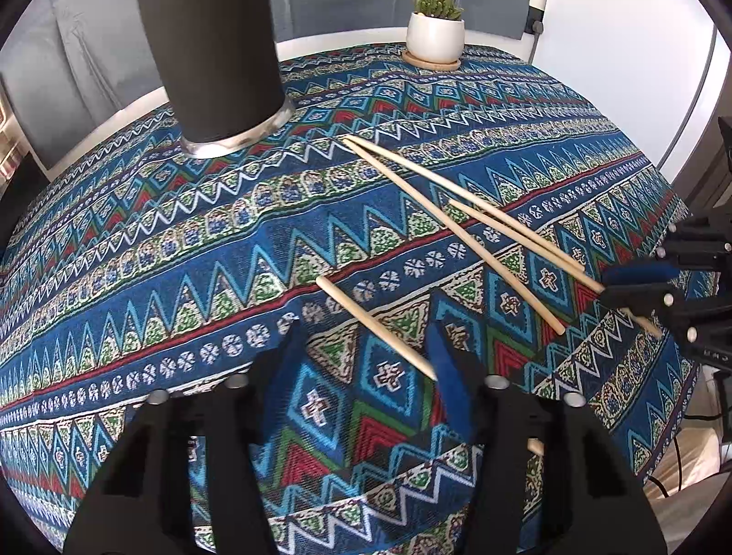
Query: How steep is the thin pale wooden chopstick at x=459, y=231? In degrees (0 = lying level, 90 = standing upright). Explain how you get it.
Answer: Ends: right x=563, y=333; left x=343, y=140
Axis, left to right (right, down, forward): (0.62, 0.69, -0.37)
Up: (0.01, -0.46, -0.89)
Result: 1°
